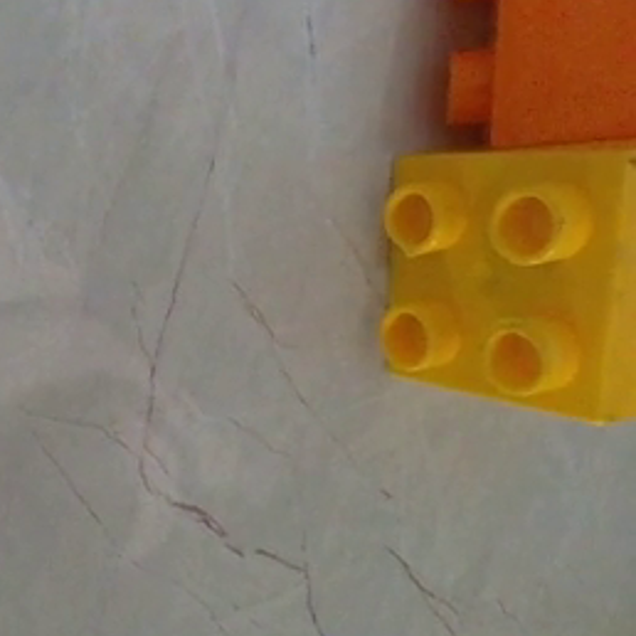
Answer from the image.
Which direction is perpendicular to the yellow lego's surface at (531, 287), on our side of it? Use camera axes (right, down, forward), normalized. (-0.69, 0.16, -0.71)
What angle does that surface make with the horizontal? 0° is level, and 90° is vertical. 86 deg
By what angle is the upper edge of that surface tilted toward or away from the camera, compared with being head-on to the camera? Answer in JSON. {"direction": "toward", "degrees": 10}
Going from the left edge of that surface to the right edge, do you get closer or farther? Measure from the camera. closer
